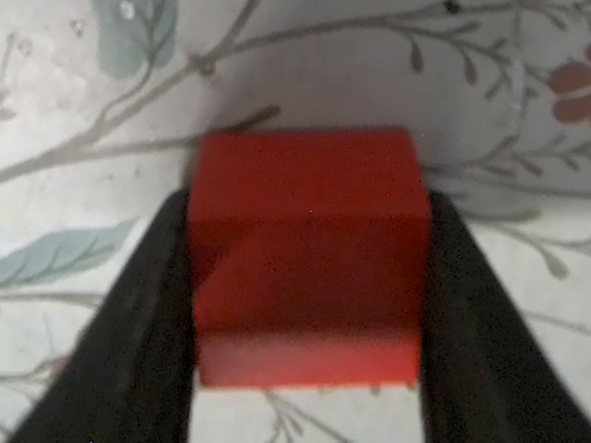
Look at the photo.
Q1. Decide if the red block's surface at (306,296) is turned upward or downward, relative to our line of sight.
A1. Downward.

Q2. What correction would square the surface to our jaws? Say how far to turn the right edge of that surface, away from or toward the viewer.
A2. Turn it 2° toward the viewer.

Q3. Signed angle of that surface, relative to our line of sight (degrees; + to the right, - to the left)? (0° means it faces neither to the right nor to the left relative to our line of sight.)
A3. 4

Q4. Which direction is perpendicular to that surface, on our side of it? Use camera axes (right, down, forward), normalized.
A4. x=0.03, y=0.64, z=-0.77

